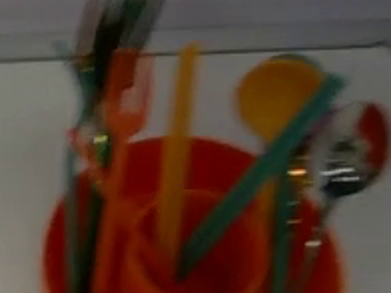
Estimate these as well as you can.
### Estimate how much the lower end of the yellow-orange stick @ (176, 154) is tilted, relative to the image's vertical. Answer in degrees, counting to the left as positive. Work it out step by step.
Ends: lower (162, 264); upper (190, 42)
Result: 7

